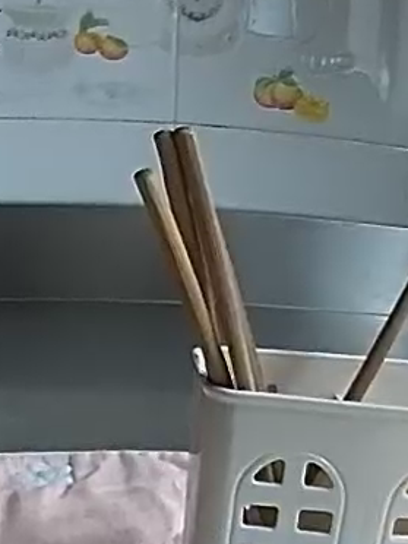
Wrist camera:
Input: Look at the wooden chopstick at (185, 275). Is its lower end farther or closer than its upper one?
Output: Farther.
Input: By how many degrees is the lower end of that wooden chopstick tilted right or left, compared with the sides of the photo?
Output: 21° right.
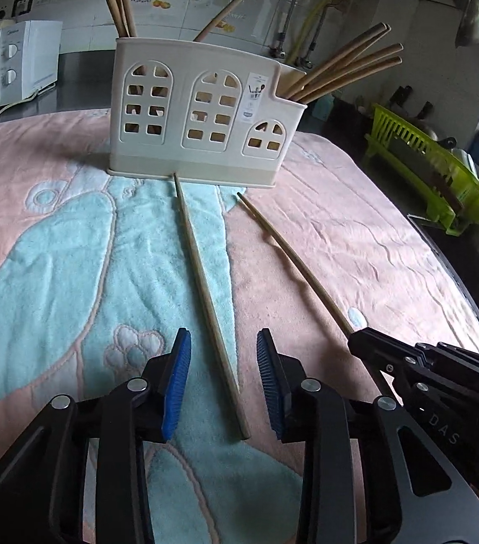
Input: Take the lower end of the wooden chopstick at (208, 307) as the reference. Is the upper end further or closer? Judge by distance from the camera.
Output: Further.
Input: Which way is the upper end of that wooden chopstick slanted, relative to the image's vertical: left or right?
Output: Left.
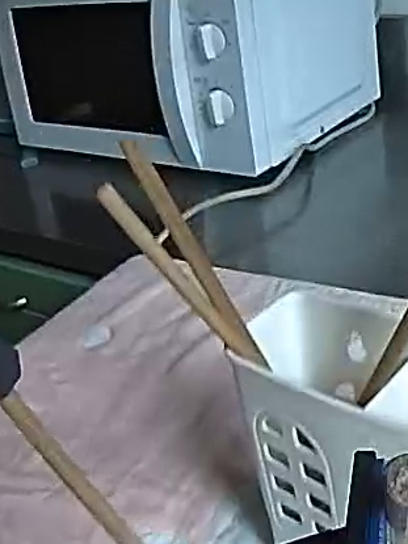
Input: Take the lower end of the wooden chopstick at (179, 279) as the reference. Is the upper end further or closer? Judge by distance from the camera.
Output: Closer.
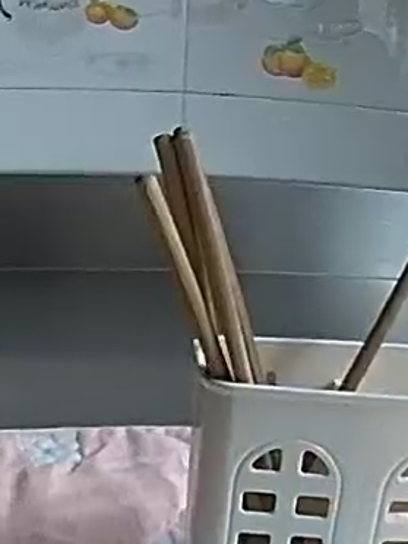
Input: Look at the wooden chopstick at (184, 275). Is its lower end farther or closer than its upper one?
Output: Farther.
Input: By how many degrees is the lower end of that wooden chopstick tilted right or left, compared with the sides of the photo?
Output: 20° right.
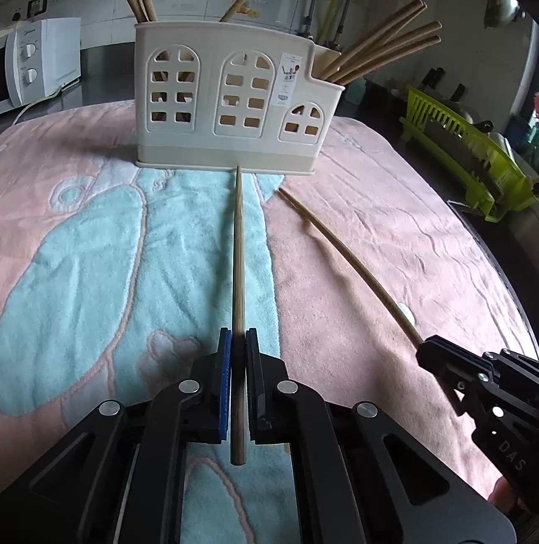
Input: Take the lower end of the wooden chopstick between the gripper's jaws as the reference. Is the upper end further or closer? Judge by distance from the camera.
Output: Further.
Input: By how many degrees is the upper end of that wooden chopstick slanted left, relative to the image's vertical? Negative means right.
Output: 0
